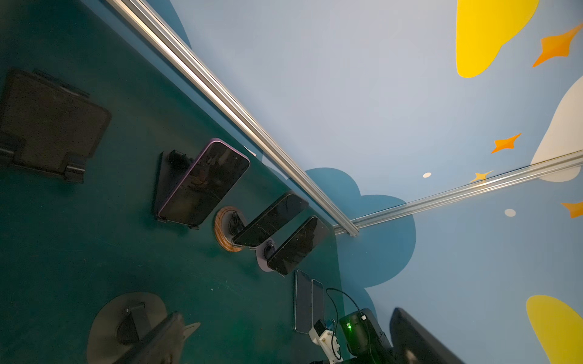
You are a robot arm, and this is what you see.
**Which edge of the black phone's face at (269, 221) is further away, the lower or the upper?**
Lower.

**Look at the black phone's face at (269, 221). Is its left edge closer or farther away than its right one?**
Closer.

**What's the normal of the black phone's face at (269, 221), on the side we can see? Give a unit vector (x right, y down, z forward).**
(0.37, 0.70, -0.61)

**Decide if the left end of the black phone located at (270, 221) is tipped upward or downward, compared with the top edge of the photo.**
Down.

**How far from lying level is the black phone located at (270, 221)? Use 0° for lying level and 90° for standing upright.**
70°.

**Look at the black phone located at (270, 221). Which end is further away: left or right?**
Left.

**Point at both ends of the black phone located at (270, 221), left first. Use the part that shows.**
(235, 248) and (303, 195)

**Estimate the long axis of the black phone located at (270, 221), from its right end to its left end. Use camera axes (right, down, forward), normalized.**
(-0.78, 0.59, 0.20)

